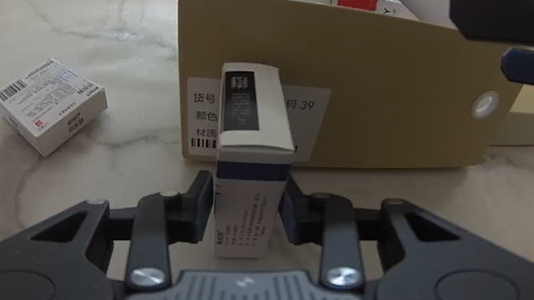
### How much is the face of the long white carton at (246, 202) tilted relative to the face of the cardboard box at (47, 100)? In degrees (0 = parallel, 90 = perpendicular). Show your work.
Normal (right, down, forward): (0.02, 0.70, -0.71)
Other normal: (0.16, -0.66, -0.74)
Result: 86°

